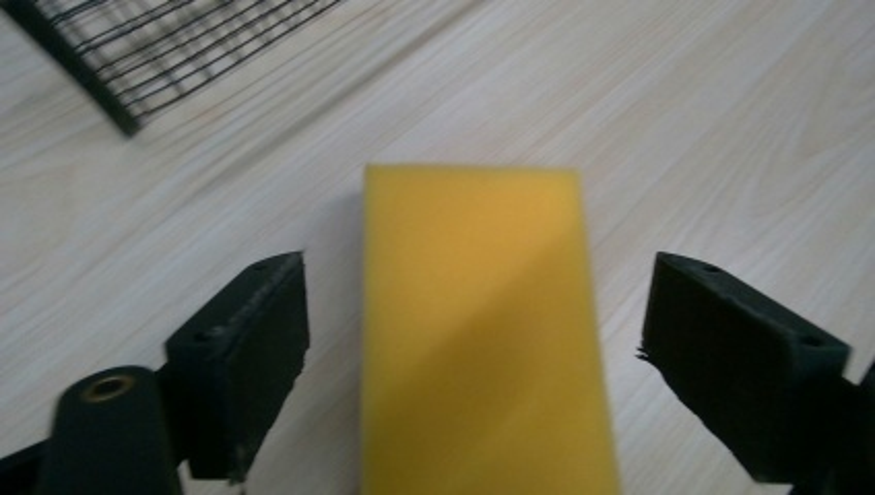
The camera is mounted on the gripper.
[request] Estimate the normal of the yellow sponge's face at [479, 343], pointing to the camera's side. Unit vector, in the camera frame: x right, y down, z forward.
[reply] (0.11, -0.29, -0.95)
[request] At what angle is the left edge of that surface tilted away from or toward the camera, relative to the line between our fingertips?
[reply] 6 degrees toward
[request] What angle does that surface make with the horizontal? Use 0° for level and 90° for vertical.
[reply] 2 degrees
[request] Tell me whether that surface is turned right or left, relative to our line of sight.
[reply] right
